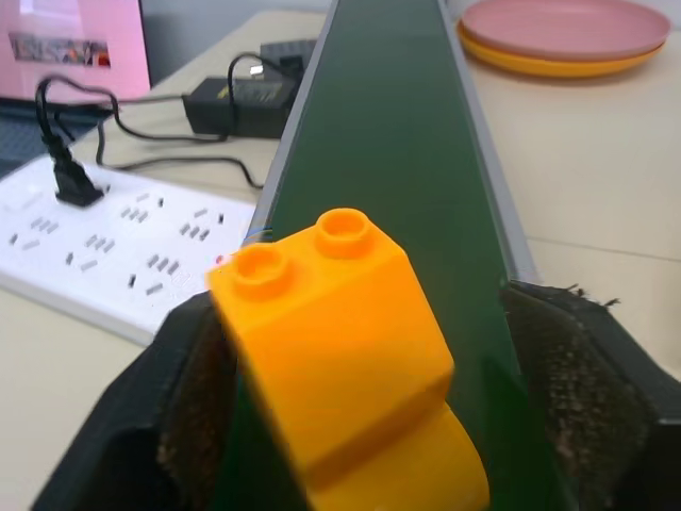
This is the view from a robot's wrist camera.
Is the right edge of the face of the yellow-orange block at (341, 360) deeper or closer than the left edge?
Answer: deeper
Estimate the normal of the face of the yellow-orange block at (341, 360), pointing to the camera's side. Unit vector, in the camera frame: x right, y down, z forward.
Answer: (0.26, -0.21, -0.94)
